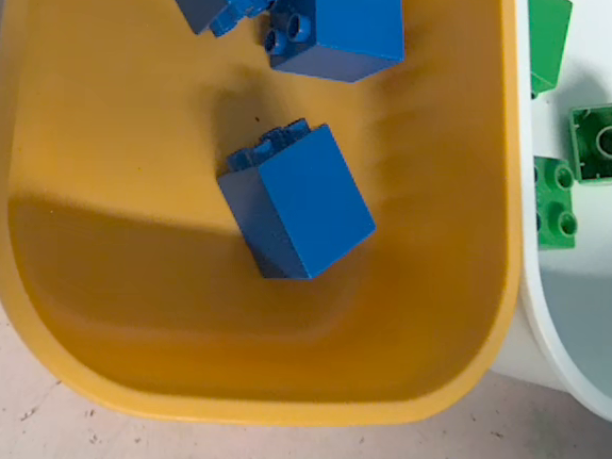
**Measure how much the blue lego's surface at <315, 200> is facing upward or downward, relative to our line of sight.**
Upward by 5 degrees

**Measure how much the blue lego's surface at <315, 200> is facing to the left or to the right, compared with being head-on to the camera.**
To the right by 31 degrees

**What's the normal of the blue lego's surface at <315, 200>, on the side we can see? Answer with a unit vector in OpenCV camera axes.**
x=0.50, y=-0.04, z=-0.86

